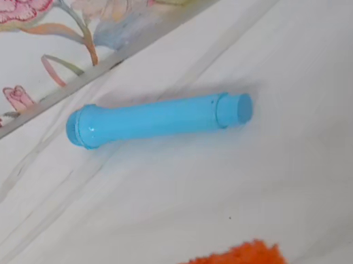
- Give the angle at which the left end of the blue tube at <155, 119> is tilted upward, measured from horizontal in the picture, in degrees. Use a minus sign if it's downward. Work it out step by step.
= Ends: left <66, 131>; right <252, 107>
Result: -7
